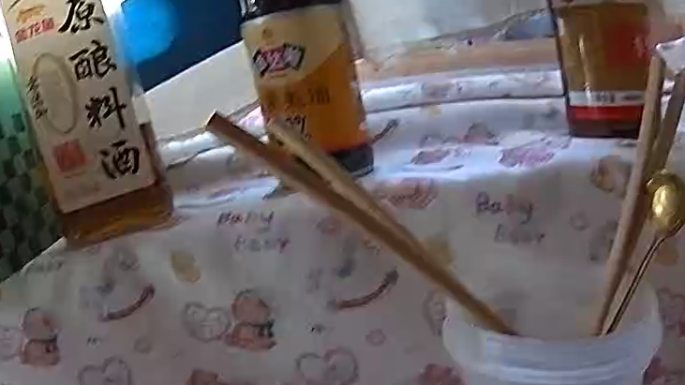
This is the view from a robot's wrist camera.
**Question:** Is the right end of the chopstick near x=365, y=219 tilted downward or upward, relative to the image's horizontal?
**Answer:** down

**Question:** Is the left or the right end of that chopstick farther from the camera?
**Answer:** right

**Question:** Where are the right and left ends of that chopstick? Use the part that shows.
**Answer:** x=512, y=332 and x=210, y=117

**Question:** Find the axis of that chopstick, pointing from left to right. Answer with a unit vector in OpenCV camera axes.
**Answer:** [0.79, 0.56, 0.26]

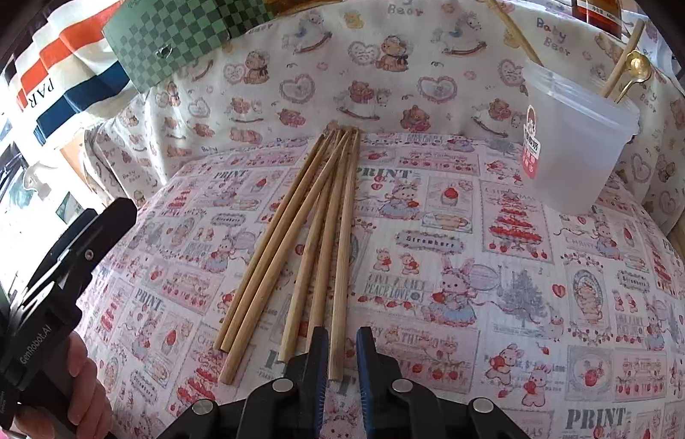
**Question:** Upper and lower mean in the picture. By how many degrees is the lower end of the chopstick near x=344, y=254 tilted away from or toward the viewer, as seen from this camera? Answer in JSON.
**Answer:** {"direction": "toward", "degrees": 45}

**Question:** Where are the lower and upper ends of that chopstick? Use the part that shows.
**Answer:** x=333, y=380 and x=354, y=129

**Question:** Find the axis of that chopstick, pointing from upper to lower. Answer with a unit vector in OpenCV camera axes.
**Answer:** [-0.07, 0.74, -0.67]

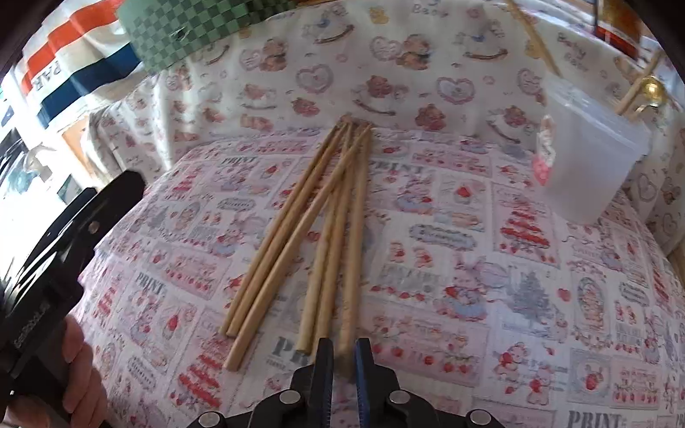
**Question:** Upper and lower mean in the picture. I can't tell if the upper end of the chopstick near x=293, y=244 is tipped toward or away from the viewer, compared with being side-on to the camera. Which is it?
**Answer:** away

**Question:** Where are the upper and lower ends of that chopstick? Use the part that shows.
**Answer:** x=368, y=125 and x=228, y=370

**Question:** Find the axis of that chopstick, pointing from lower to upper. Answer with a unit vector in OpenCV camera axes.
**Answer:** [0.38, -0.72, 0.58]

